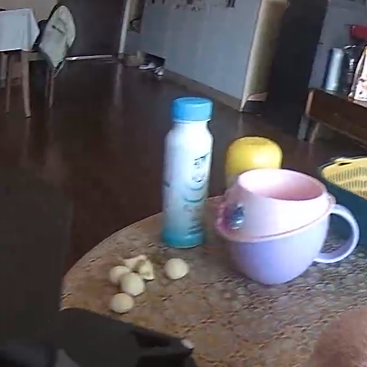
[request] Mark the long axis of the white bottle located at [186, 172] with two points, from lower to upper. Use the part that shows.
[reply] [183, 248] and [194, 97]
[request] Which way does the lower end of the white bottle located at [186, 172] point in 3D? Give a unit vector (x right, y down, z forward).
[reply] x=-0.04, y=0.95, z=0.29
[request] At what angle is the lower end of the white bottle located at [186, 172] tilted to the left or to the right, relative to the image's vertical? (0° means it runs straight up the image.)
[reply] 4 degrees left.
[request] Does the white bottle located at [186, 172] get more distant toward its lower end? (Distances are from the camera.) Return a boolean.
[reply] True
